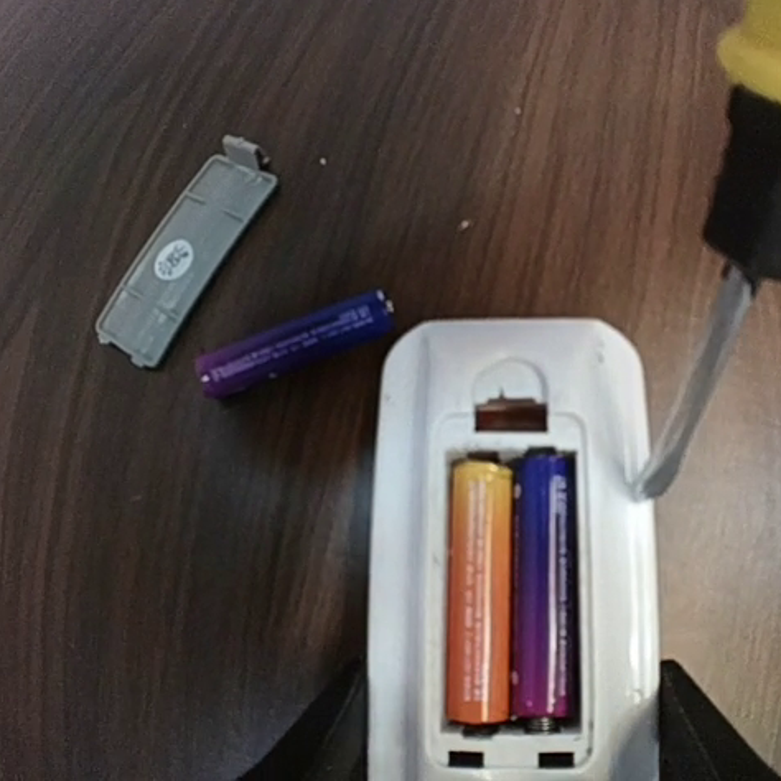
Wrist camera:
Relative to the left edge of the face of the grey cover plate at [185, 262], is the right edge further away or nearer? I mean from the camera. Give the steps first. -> Normal (right, down, forward): (-0.16, -0.27, -0.95)
Result: nearer
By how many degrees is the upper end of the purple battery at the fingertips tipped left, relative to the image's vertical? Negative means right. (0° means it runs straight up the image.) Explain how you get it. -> Ends: upper [543, 450]; lower [543, 729]
Result: 0
